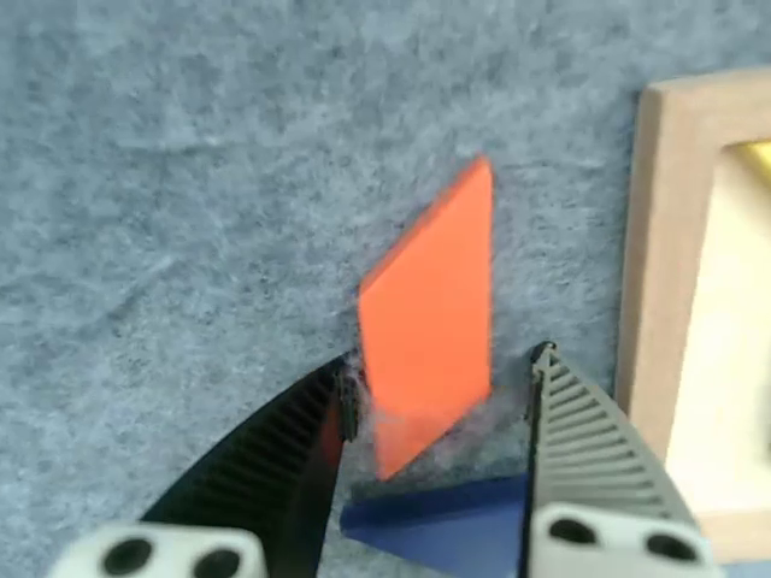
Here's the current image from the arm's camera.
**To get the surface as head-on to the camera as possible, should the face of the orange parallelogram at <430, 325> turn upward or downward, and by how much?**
Turn it up by 35 degrees.

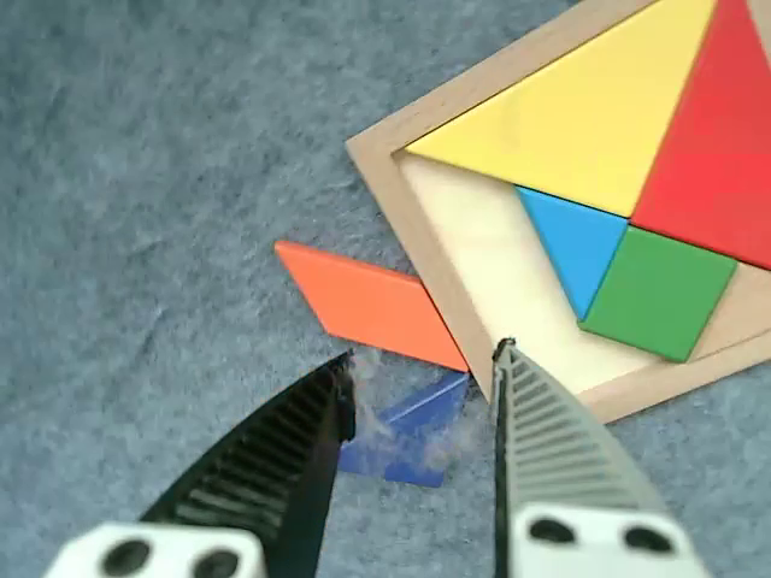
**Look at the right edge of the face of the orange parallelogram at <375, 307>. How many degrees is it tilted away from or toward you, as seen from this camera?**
Toward by 5 degrees.

